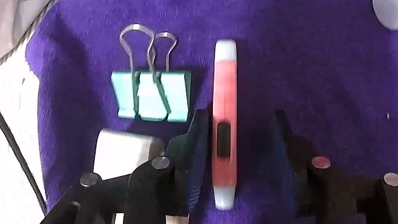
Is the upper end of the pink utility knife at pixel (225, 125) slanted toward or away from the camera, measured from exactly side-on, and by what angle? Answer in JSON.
{"direction": "away", "degrees": 10}

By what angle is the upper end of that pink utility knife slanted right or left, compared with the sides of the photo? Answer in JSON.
{"direction": "right", "degrees": 1}

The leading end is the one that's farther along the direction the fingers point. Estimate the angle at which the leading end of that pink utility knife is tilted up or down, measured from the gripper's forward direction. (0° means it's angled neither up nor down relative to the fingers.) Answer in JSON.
{"direction": "up", "degrees": 49}

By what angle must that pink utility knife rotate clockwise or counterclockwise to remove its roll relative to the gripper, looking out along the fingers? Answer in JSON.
{"turn": "none", "degrees": 0}

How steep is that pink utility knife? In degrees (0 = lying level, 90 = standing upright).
0 deg

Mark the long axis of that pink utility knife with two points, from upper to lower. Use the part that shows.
(226, 40) and (224, 209)

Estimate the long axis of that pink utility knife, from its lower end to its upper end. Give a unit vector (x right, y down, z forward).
[0.05, -0.98, 0.20]

